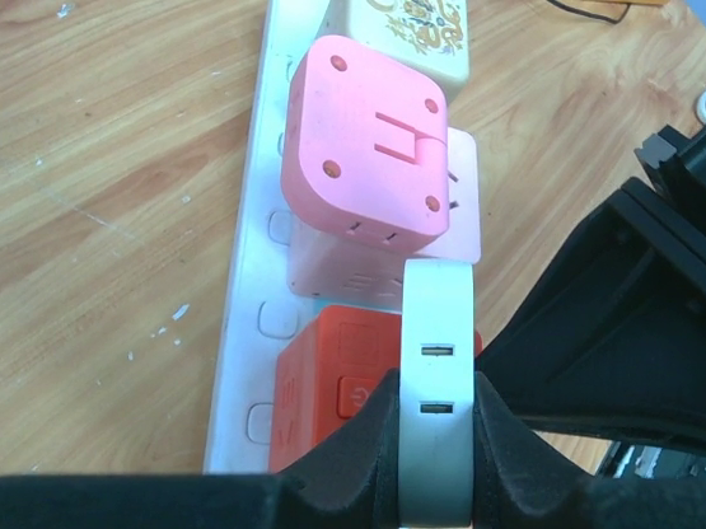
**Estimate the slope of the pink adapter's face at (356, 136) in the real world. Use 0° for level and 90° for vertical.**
5 deg

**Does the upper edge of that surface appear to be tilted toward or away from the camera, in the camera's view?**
away

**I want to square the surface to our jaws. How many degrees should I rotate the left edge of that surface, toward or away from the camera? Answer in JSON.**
{"turn": "away", "degrees": 32}

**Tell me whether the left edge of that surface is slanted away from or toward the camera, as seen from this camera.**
toward

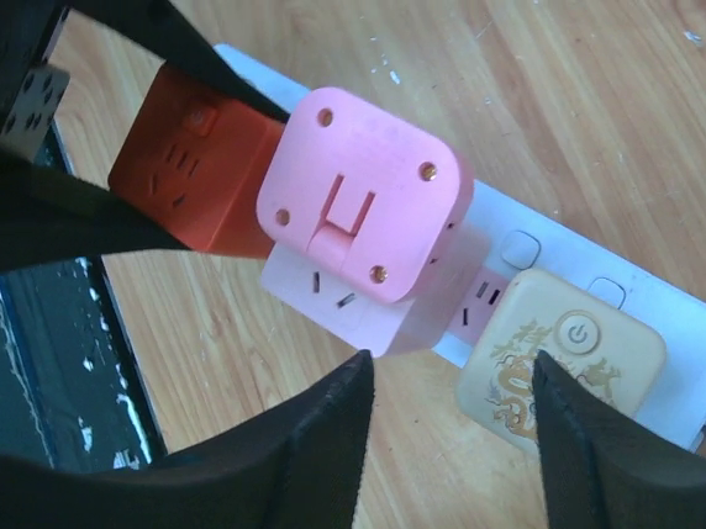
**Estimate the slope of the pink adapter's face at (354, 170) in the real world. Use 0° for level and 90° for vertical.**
8 deg

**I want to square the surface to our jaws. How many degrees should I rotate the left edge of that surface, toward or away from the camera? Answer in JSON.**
{"turn": "toward", "degrees": 14}

